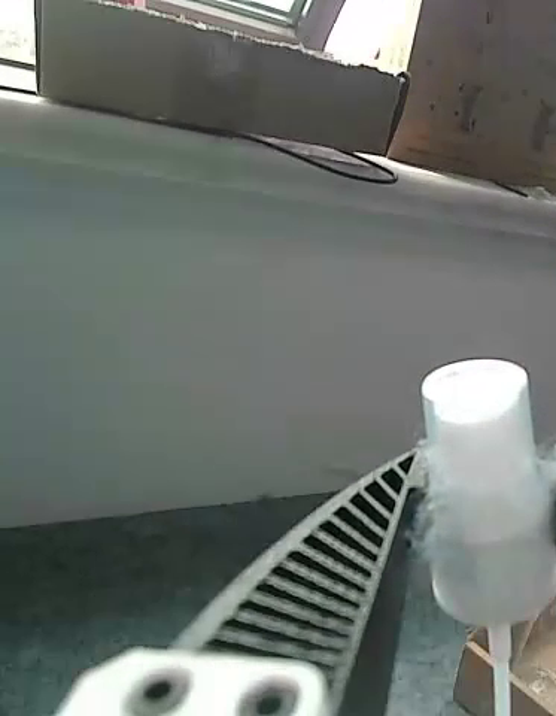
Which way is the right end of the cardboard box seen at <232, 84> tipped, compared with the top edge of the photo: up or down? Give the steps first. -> Ends: right <397, 120>; left <38, 44>
Result: down
